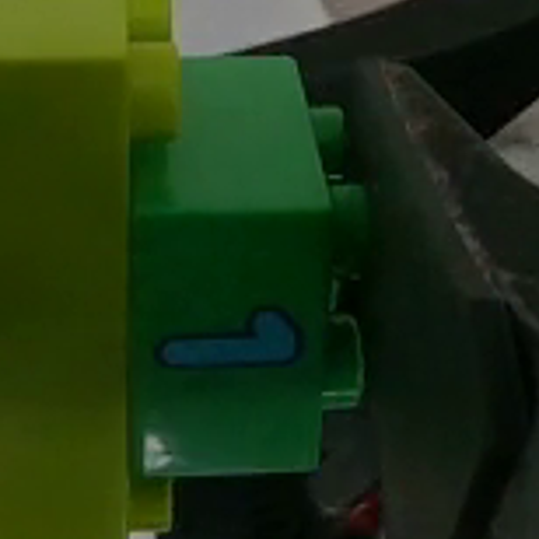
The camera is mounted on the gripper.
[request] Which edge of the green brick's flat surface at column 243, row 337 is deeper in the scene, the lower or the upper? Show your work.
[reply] Normal (right, down, forward): (0.10, 0.54, -0.84)
Result: lower
